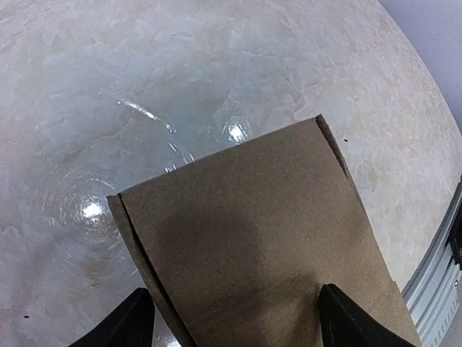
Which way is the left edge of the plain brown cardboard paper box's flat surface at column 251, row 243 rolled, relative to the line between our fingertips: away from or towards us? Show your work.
Normal (right, down, forward): x=0.26, y=-0.24, z=-0.93
Line between the fingertips: x=1.00, y=-0.02, z=-0.01
Result: Towards us.
